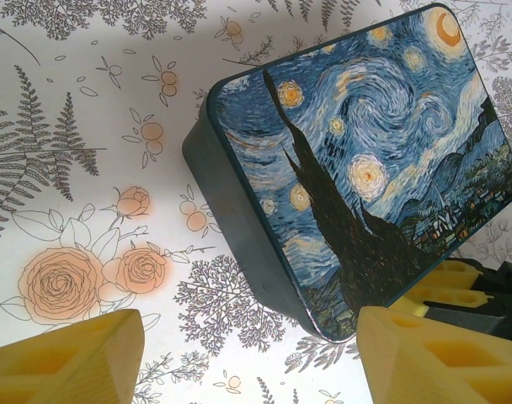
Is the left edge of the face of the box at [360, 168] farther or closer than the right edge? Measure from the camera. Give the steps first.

Normal (right, down, forward): (0.38, -0.09, -0.92)
Result: Closer

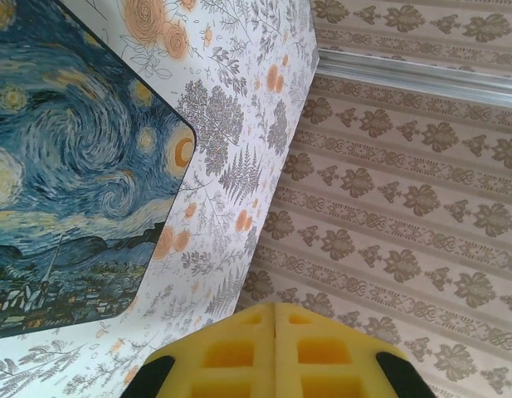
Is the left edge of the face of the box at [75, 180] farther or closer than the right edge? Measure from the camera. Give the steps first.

Normal (right, down, forward): (0.90, 0.29, -0.33)
Result: Closer

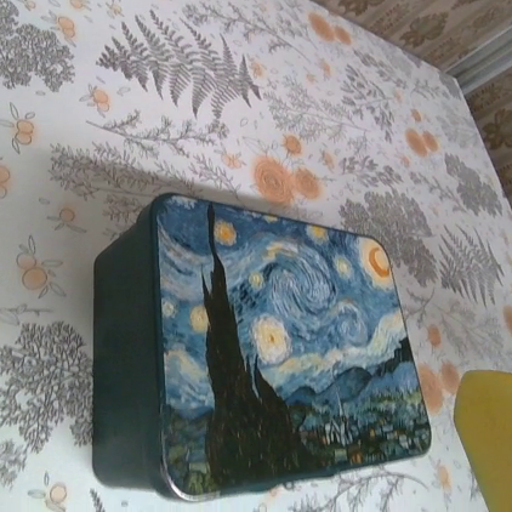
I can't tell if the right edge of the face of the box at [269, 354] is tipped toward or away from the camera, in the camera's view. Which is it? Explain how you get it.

Normal (right, down, forward): (0.63, -0.33, -0.71)
Result: Away from the camera

